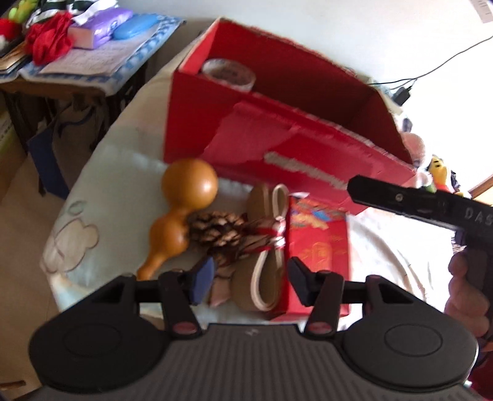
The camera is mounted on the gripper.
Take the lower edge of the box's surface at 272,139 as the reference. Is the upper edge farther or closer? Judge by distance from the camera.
Closer

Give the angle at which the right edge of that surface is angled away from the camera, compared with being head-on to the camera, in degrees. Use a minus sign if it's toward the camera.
-2

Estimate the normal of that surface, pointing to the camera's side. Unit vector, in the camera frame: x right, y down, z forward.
x=-0.09, y=0.85, z=-0.51

